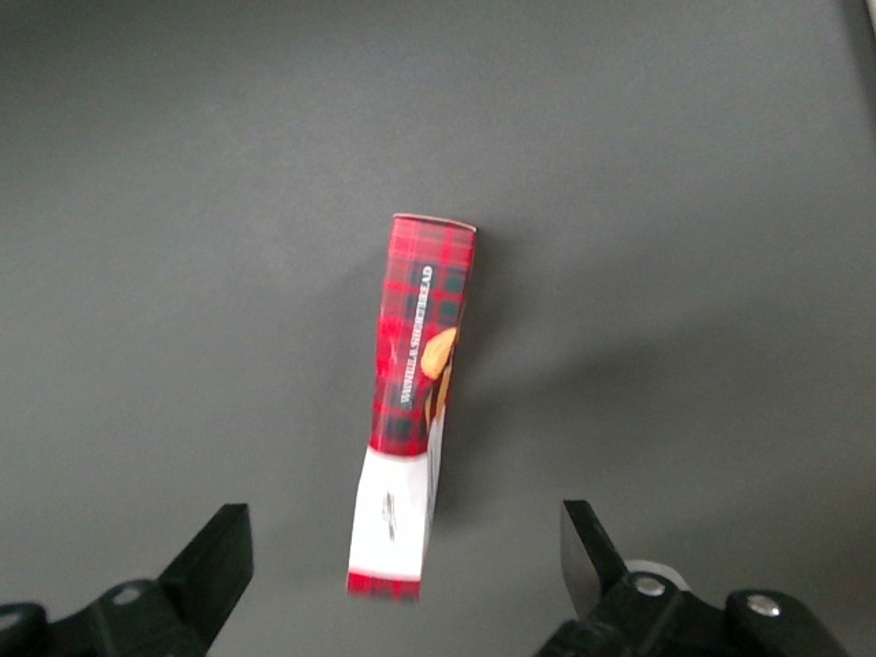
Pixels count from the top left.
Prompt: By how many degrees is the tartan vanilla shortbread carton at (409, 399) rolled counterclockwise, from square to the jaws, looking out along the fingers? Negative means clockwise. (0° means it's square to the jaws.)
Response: -9

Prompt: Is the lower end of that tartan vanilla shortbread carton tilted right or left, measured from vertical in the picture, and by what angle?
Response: left by 8°

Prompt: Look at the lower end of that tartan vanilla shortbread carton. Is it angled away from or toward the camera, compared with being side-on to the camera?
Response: away

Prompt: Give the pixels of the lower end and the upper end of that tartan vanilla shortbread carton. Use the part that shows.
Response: (380, 597) and (435, 217)

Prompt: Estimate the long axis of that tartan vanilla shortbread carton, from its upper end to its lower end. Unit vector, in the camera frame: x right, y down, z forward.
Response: [-0.15, 0.96, 0.23]

